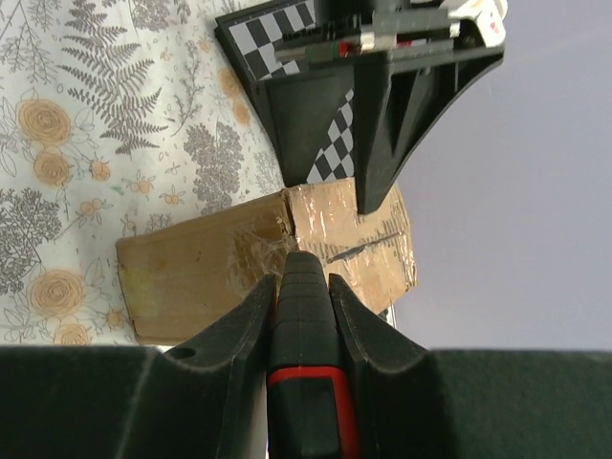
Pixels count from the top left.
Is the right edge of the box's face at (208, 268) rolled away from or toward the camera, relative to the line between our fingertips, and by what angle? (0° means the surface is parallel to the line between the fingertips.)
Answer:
38 degrees toward the camera
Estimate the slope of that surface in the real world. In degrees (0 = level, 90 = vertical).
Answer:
89 degrees
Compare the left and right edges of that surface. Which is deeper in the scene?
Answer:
The left edge
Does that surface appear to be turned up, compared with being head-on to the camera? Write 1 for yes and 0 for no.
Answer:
0
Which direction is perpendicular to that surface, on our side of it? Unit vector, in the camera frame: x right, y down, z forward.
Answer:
x=-0.62, y=0.12, z=-0.78
